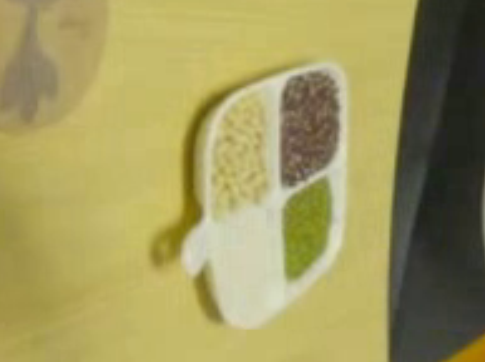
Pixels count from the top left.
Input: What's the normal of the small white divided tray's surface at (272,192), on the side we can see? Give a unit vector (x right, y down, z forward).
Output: [0.81, 0.21, -0.55]
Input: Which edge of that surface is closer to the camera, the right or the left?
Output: the left edge
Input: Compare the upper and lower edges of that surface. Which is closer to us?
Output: the upper edge
